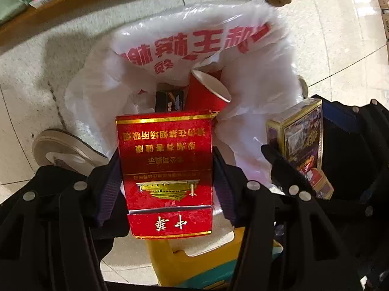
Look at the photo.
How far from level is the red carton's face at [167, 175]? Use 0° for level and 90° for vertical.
14 deg.
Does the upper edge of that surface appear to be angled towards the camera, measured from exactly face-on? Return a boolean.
True
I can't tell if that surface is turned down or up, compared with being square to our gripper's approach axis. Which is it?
Up.
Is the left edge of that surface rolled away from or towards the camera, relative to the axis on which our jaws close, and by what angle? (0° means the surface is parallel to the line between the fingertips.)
1 deg away.
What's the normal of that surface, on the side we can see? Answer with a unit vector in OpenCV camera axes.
x=0.14, y=0.21, z=-0.97
